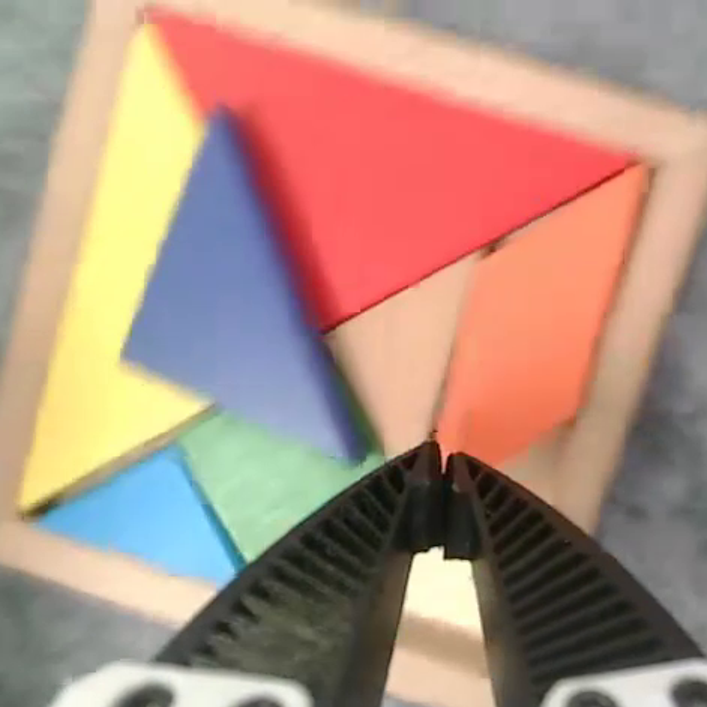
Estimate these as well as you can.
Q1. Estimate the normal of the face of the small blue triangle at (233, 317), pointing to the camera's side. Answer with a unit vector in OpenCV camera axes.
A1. [-0.31, 0.09, -0.95]

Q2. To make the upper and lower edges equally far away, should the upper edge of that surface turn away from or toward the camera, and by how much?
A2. turn it away from the camera by 3 degrees

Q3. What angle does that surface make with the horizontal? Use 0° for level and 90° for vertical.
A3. 7 degrees

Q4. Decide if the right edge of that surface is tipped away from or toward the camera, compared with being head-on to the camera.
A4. toward

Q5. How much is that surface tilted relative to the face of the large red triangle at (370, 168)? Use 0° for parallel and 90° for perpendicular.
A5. 4 degrees

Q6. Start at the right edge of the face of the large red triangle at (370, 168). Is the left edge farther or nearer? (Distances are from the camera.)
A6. farther

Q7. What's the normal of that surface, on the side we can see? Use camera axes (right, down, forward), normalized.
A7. [-0.25, 0.07, -0.96]

